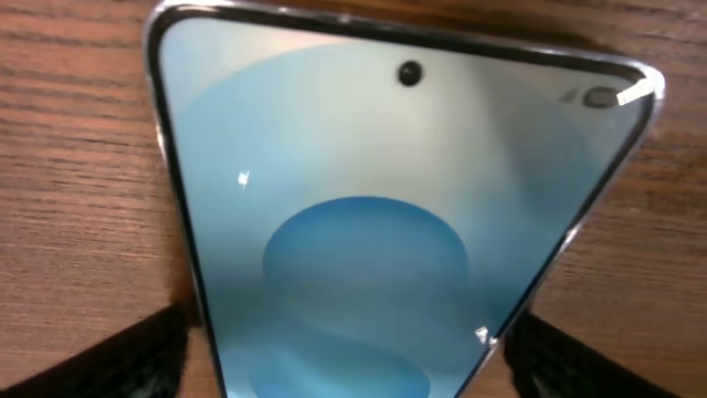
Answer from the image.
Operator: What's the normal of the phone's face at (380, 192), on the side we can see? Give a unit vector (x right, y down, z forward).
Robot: (0.00, 0.55, -0.83)
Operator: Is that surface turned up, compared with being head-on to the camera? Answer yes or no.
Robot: No.
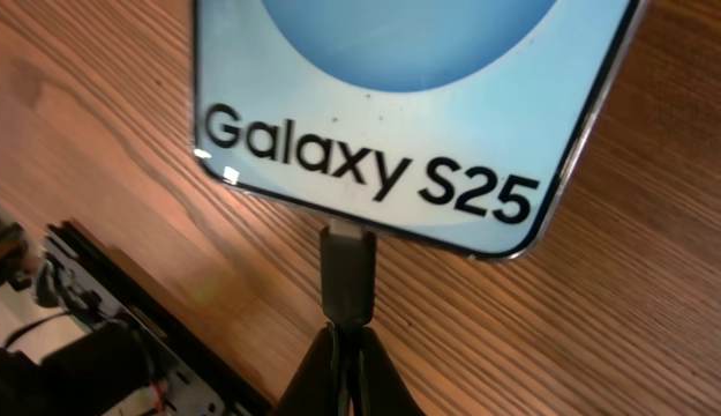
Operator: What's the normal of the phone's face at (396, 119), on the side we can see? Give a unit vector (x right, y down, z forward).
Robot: (-0.24, 0.34, -0.91)
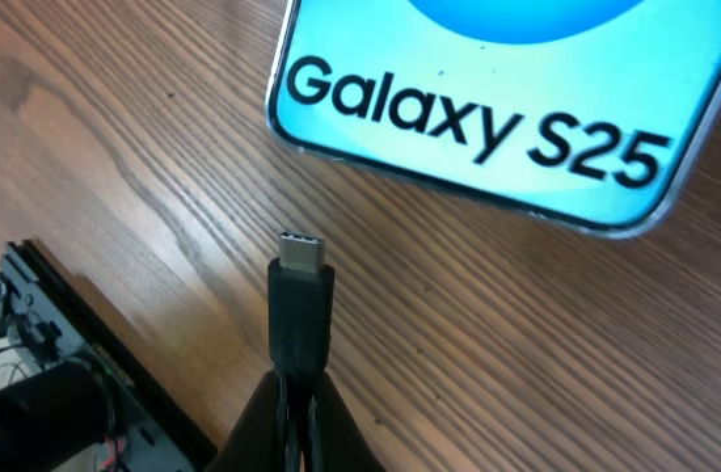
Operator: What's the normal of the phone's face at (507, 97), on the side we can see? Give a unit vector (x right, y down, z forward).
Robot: (-0.14, 0.13, -0.98)
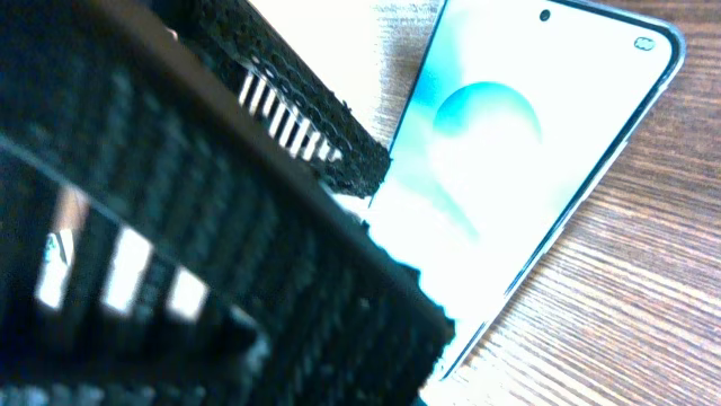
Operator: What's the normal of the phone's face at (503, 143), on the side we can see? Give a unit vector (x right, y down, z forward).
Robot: (-0.63, 0.22, -0.74)
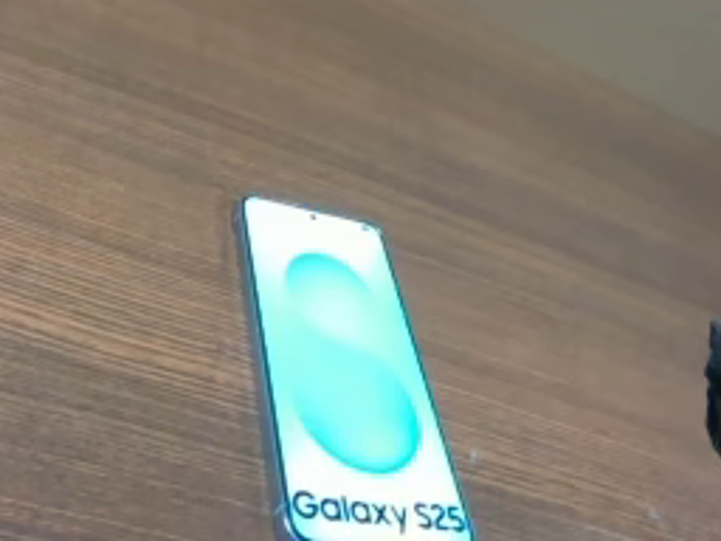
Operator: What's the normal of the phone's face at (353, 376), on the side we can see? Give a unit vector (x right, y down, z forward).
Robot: (0.48, -0.63, -0.61)
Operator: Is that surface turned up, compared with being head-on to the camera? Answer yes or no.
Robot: Yes.
